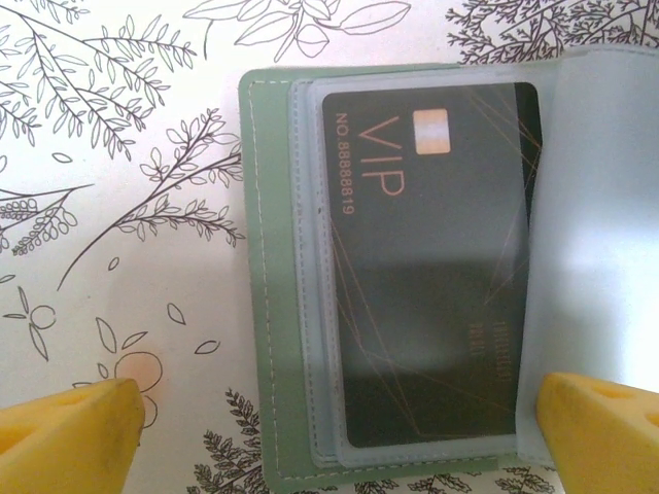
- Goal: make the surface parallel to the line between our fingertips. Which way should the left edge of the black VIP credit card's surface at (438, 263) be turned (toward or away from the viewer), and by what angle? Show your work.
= Normal (right, down, forward): (-0.02, -0.05, -1.00)
Line between the fingertips: (1.00, -0.02, -0.02)
Result: 0 degrees
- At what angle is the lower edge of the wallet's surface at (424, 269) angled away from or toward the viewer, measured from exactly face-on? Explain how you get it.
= Normal (right, down, forward): (-0.04, -0.05, -1.00)
Result: 0 degrees
